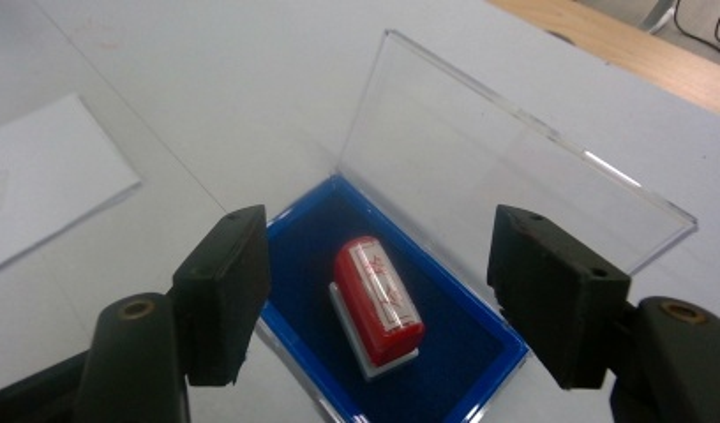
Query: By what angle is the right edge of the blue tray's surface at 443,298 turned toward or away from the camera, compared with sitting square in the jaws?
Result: 0 deg
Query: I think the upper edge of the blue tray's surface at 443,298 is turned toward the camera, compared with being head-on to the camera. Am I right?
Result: No
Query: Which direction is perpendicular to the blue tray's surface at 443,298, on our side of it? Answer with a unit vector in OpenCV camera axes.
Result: [0.05, -0.52, -0.85]
